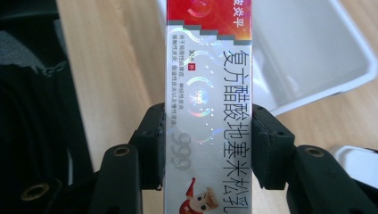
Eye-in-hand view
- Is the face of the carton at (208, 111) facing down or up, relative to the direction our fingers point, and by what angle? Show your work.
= Normal (right, down, forward): [-0.03, -0.05, -1.00]
Fingers: [-0.01, -0.31, 0.95]
Result: up by 21 deg
